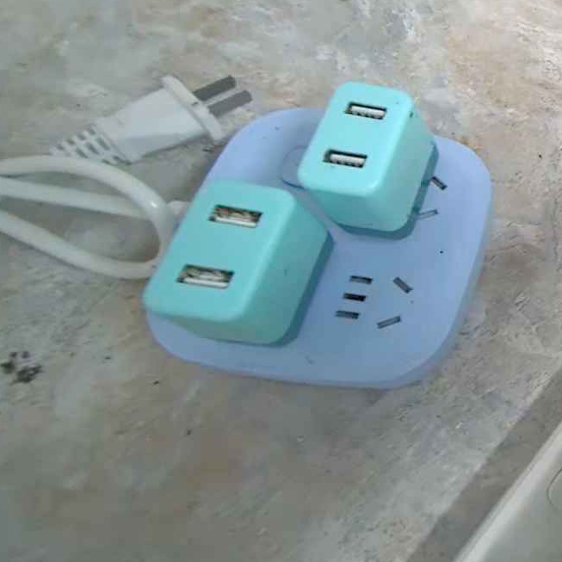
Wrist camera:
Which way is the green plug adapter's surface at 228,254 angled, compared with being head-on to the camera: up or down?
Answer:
up
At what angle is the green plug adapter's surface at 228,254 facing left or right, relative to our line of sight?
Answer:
left by 21°
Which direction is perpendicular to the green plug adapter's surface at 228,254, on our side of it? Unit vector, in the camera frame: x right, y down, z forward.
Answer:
[-0.30, -0.26, -0.92]
